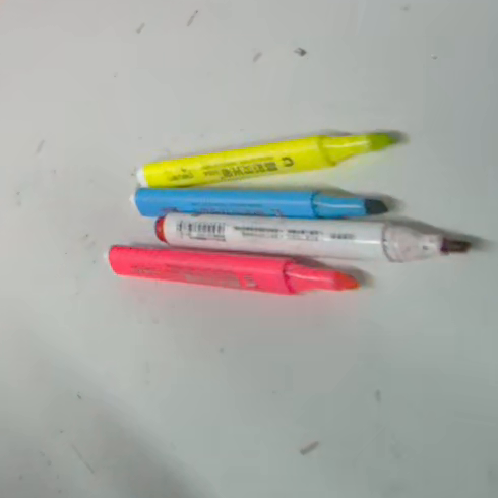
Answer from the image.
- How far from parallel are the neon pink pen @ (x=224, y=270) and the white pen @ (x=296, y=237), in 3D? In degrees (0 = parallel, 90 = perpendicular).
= 2°
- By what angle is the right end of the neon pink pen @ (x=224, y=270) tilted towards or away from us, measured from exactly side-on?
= 32° towards
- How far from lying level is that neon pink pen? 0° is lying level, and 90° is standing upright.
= 1°
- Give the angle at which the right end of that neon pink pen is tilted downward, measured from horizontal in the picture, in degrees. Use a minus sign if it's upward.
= 5
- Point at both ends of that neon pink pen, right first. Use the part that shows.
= (x=358, y=282) and (x=109, y=259)
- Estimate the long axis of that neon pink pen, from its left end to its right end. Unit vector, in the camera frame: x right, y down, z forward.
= [0.87, 0.00, -0.49]
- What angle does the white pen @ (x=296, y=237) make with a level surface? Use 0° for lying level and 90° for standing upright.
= 3°
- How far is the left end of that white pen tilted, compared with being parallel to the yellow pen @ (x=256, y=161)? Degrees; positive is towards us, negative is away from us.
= -3
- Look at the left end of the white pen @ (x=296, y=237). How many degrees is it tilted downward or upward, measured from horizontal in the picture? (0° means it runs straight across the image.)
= 3° up
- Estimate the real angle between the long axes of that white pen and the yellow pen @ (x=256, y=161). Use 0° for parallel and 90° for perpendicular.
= 7°
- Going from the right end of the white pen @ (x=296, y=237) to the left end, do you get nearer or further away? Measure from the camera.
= further away
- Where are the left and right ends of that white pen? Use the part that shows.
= (x=155, y=229) and (x=468, y=246)
